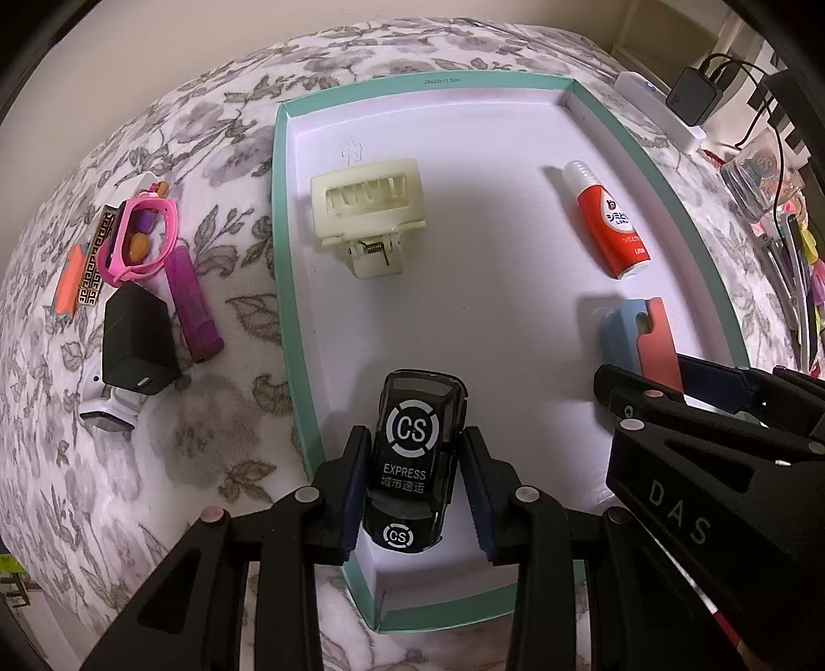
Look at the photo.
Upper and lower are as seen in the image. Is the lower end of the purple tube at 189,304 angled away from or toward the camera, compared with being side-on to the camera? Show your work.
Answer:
Ends: lower 209,358; upper 174,248
Axis, upper to lower (right, down, forward): (0.58, 0.78, -0.24)
Result: Toward the camera
